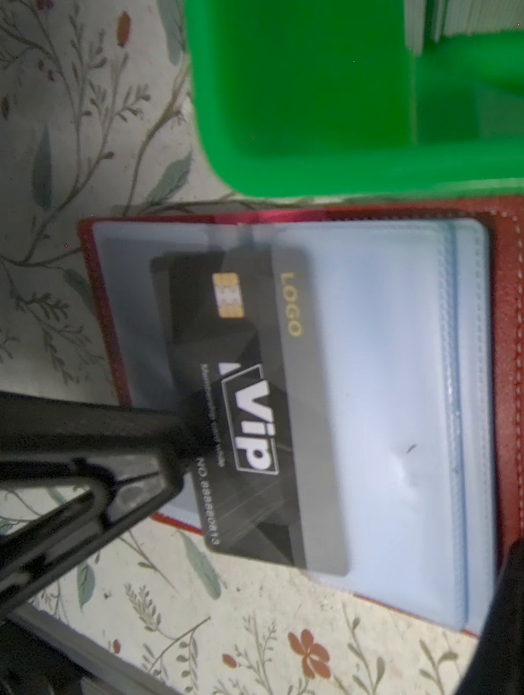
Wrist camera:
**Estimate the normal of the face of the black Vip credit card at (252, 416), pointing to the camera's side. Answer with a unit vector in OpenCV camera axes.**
[-0.78, 0.18, -0.59]

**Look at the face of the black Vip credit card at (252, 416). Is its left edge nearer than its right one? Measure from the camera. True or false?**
False.

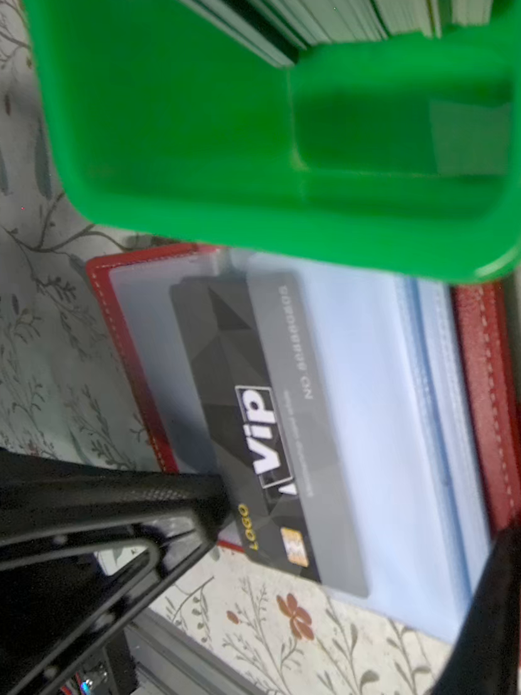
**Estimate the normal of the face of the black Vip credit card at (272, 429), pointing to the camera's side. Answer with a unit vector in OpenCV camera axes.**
[-0.83, 0.28, -0.49]

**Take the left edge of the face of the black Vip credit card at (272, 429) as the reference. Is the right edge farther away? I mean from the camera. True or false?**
False.

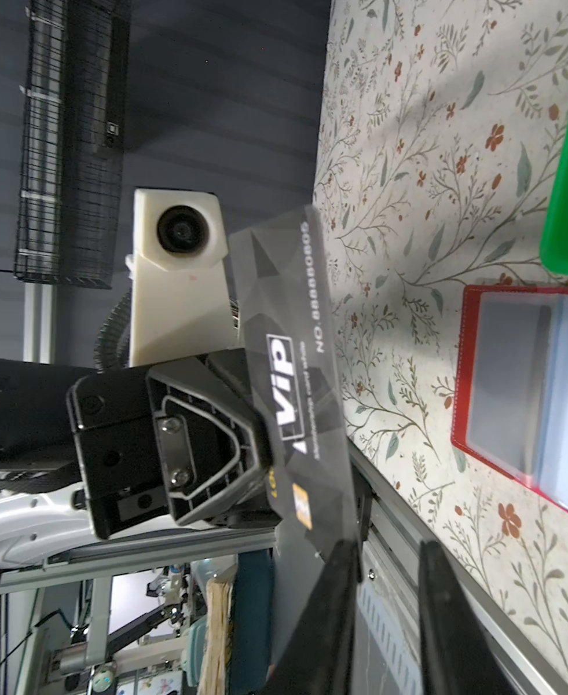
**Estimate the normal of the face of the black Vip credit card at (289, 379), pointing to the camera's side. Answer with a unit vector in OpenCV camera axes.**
[-0.87, 0.21, -0.45]

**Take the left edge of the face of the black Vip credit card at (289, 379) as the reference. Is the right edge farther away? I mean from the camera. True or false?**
False.

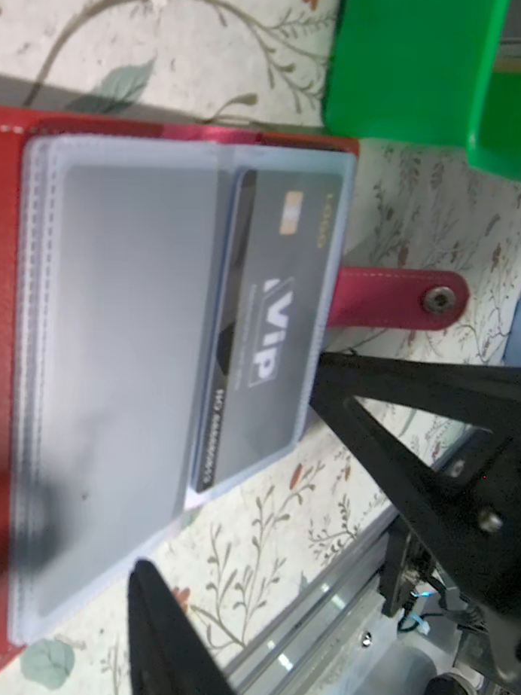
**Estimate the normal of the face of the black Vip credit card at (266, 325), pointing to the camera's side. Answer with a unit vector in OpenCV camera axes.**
[0.87, 0.29, -0.39]

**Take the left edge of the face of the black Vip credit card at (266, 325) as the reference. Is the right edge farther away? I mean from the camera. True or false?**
True.

